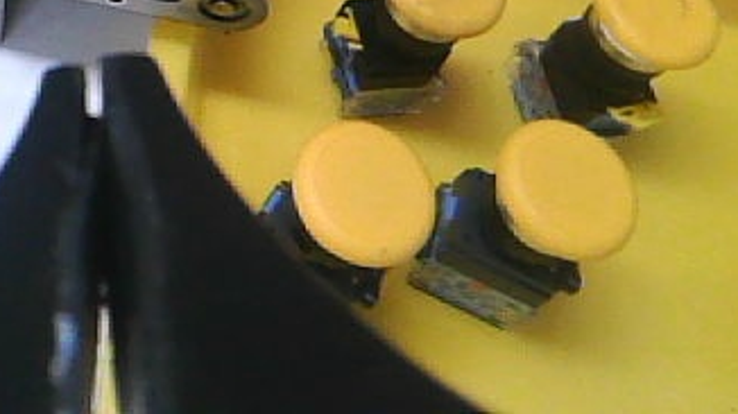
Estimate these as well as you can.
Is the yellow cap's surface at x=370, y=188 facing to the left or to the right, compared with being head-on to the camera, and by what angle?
right by 19 degrees
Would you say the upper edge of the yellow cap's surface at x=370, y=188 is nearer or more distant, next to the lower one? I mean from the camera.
more distant
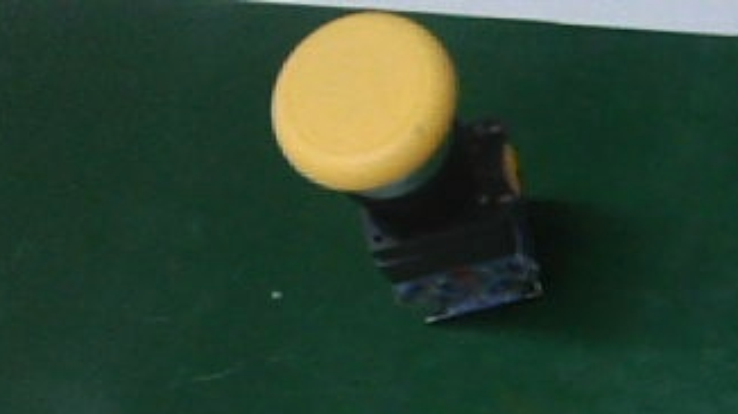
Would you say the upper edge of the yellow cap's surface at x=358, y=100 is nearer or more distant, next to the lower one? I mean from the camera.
more distant
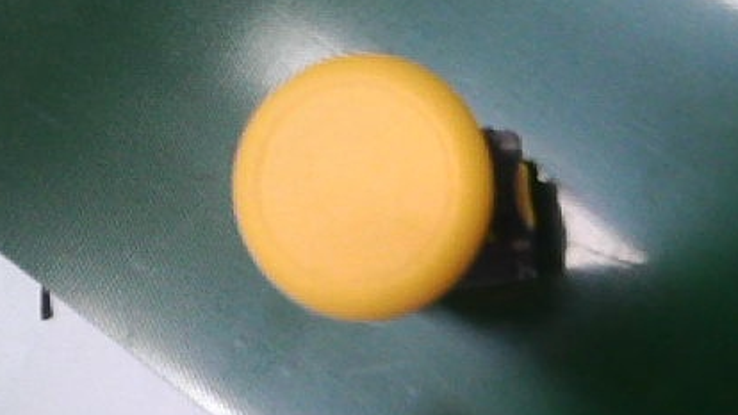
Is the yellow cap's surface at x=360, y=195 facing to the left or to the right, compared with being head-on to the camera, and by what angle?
left by 19 degrees
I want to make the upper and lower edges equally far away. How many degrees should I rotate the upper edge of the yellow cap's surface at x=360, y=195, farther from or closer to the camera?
turn it closer to the camera by 6 degrees
